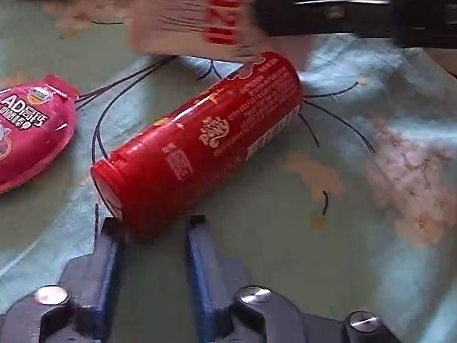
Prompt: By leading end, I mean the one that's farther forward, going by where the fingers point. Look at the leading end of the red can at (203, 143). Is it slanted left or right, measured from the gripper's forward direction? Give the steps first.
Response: Ends: right (293, 68); left (111, 215)
Axis, left to right (right, down, forward): [0.66, -0.59, 0.47]
Fingers: [-0.21, -0.36, 0.91]
Result: Right

